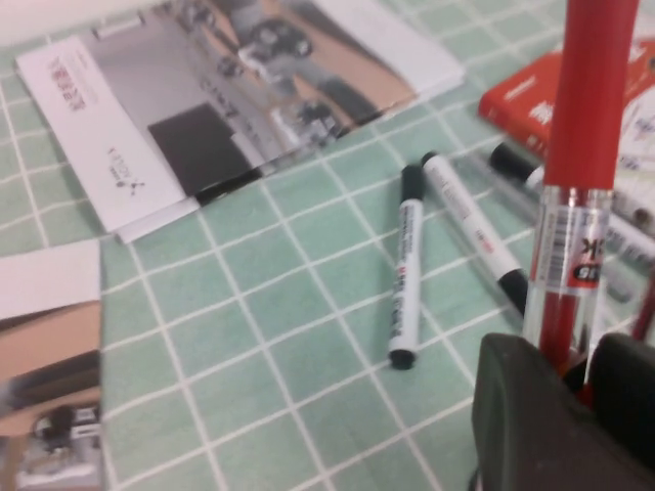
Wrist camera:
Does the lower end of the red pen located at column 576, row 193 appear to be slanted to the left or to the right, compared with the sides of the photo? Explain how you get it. Ends: lower column 549, row 371; upper column 606, row 0
Result: Left
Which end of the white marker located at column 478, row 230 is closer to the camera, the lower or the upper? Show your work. Ends: upper column 426, row 154; lower column 532, row 309
Axis, lower to upper (right, down, forward): (-0.35, -0.73, 0.58)
Result: Lower
